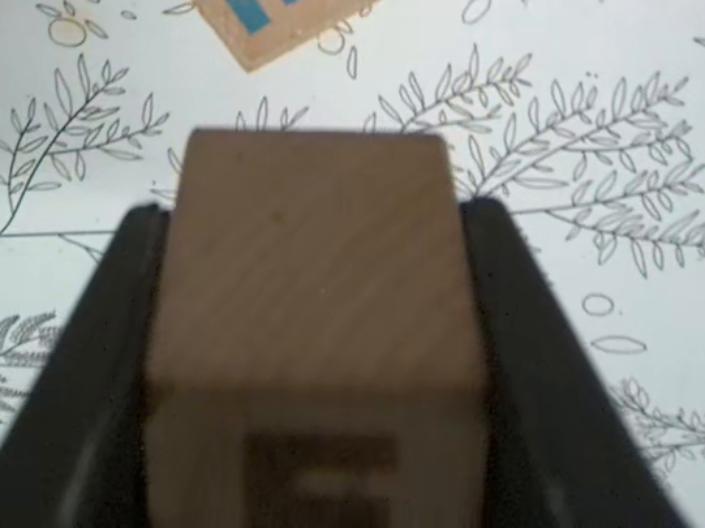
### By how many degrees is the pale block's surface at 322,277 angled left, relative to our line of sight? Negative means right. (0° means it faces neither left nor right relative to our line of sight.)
-2

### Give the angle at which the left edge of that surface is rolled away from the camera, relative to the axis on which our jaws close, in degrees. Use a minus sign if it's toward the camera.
0

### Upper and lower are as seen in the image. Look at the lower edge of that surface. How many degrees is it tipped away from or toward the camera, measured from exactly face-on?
33° toward the camera

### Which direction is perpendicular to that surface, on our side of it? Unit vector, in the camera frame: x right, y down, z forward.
(0.05, -0.56, -0.83)

